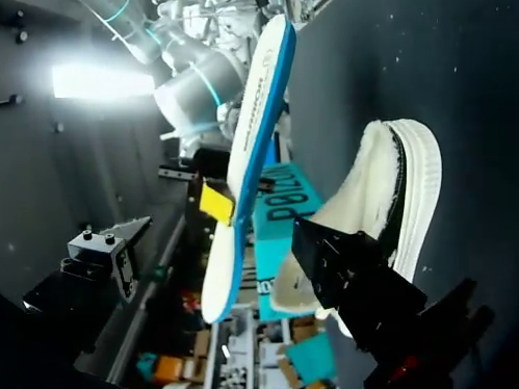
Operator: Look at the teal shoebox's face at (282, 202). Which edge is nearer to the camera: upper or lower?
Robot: The lower edge.
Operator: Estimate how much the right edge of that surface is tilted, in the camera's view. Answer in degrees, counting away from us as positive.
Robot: -4
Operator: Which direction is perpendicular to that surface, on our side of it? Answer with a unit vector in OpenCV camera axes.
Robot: [-0.08, -0.89, -0.45]
